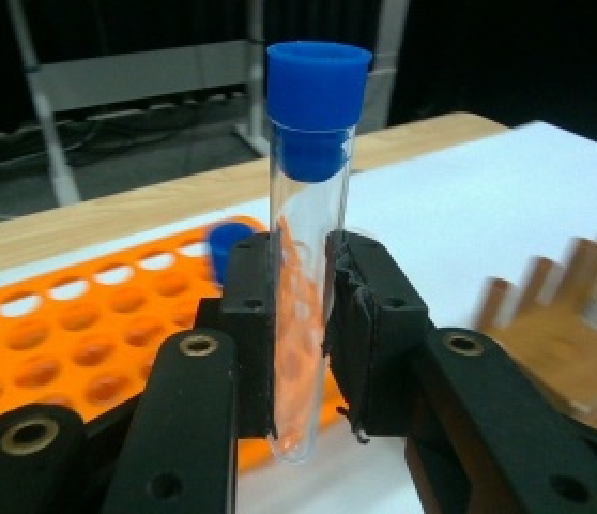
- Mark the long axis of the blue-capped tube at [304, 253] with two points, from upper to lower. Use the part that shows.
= [315, 41] and [293, 462]
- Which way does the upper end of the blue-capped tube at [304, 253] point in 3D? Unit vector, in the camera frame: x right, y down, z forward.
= (0.04, -0.83, -0.56)
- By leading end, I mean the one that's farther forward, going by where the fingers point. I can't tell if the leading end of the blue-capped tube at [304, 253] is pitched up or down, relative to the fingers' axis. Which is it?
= Down.
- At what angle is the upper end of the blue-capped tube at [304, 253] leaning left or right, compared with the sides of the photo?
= Right by 3 degrees.
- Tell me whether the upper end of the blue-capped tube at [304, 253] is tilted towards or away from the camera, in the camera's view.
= Towards.
